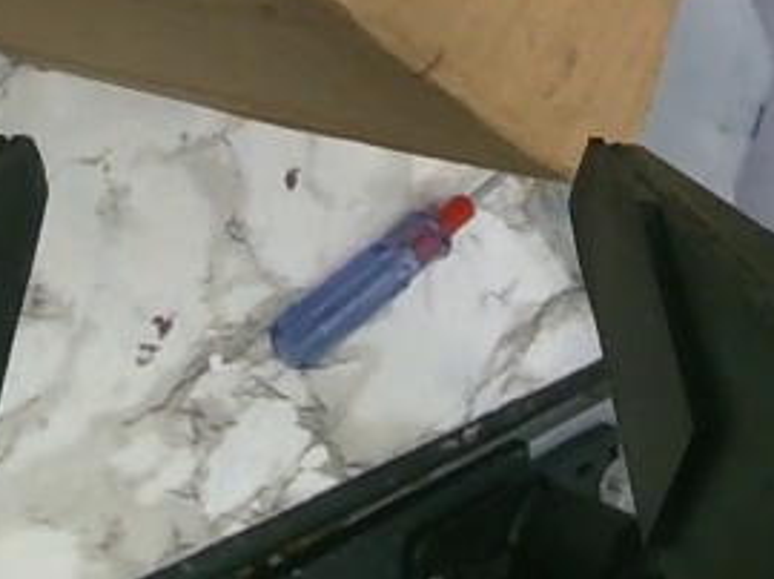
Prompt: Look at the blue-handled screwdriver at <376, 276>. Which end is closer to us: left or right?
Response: The left end

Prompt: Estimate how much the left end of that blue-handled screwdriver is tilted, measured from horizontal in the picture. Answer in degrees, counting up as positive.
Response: -39

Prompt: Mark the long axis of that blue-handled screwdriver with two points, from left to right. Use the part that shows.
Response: <277, 356> and <473, 197>

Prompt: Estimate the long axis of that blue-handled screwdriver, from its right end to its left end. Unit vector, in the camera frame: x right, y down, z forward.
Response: [-0.64, 0.52, -0.56]

